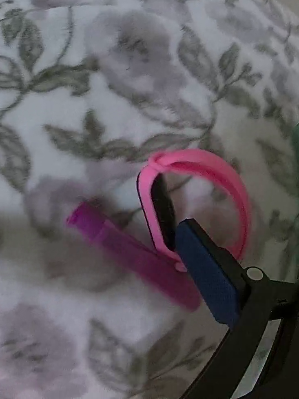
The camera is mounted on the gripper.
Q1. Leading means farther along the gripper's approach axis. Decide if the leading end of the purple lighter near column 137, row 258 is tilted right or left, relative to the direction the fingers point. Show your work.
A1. Ends: left column 73, row 211; right column 201, row 302
Axis, right to left (right, down, forward): [-0.75, -0.60, -0.28]
Fingers: [-0.31, -0.45, 0.84]
Result: Left

